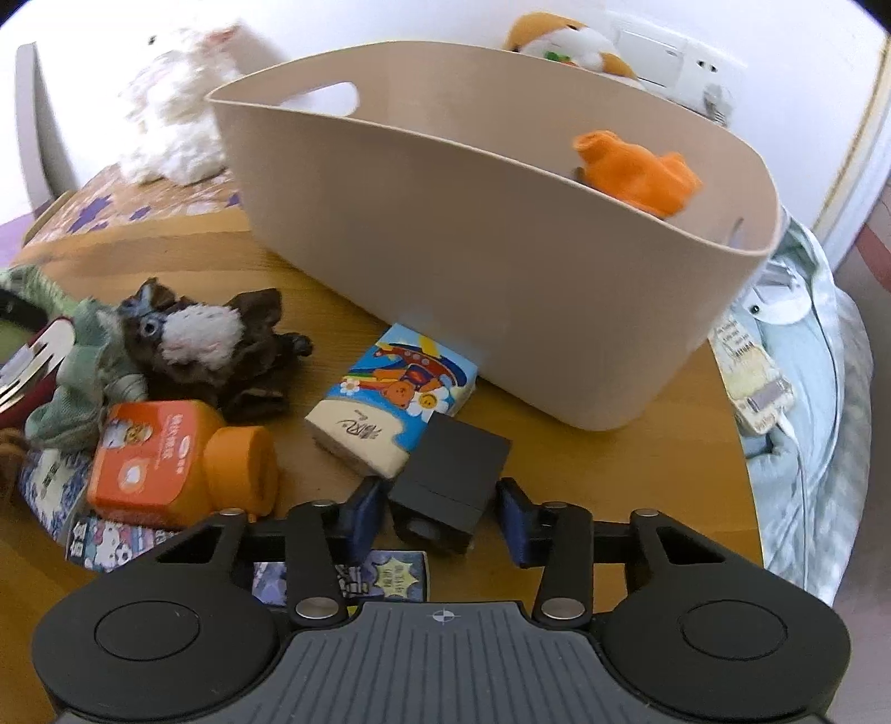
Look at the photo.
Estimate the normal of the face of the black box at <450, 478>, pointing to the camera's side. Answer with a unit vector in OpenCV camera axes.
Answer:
[0.03, -0.65, -0.76]
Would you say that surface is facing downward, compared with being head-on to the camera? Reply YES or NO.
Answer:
NO
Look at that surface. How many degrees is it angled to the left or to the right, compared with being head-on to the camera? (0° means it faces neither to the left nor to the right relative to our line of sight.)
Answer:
3 deg to the right
